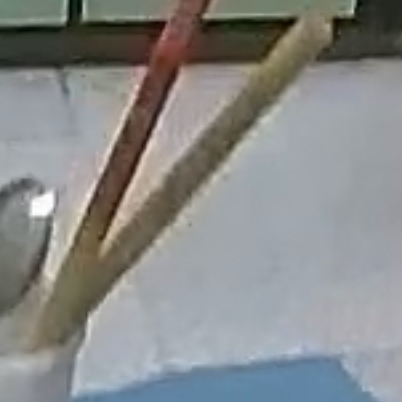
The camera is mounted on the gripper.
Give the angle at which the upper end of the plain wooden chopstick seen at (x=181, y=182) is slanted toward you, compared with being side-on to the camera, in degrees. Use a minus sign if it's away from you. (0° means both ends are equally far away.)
26
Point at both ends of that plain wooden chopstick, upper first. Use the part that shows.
(x=326, y=17) and (x=34, y=346)
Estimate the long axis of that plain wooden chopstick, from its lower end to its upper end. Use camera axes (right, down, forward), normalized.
[0.61, -0.67, -0.43]
